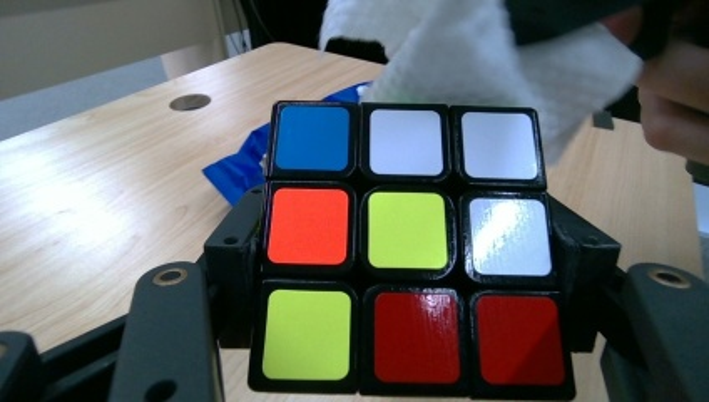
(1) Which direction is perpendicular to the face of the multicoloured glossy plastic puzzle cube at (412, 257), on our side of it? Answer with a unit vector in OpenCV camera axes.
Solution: (-0.03, -0.32, -0.95)
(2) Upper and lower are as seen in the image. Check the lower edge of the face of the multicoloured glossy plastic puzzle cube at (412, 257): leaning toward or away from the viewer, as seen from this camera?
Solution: toward the viewer
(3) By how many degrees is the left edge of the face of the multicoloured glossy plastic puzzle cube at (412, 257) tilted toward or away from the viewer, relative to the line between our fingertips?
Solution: 2° away from the viewer
